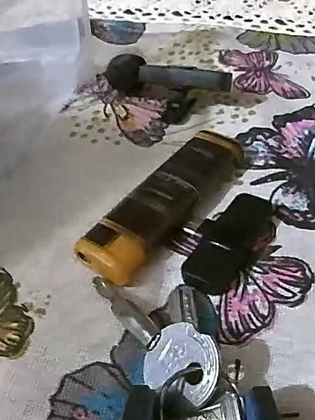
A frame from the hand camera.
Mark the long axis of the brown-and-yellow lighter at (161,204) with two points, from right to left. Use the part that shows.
(233,137) and (91,273)
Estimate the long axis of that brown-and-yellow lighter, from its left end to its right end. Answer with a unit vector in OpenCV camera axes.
(0.60, -0.58, 0.55)
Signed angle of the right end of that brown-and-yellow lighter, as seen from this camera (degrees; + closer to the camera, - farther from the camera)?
-36
